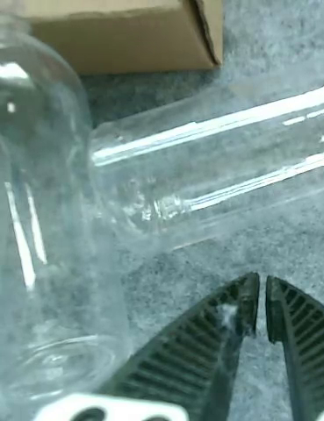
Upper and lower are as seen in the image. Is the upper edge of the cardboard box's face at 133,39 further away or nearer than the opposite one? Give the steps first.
Normal (right, down, forward): [0.05, 1.00, -0.06]
Result: nearer
